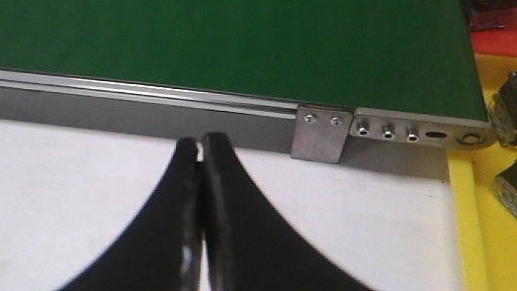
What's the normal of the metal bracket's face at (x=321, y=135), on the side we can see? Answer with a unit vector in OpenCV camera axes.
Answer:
[-0.13, 0.87, -0.47]
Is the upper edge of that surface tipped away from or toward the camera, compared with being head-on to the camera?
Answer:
toward
